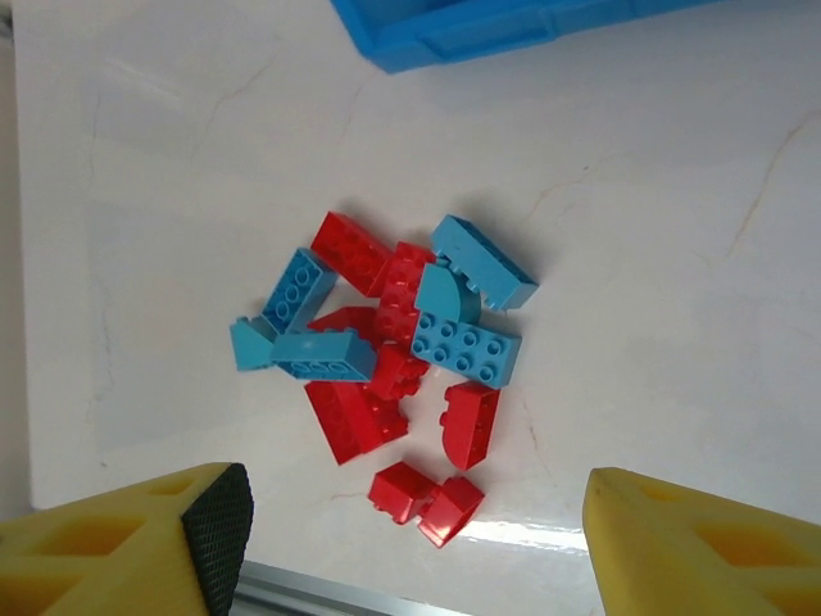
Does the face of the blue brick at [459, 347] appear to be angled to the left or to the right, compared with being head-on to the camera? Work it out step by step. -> Normal (right, down, forward): [-0.51, 0.00, -0.86]
Result: To the left
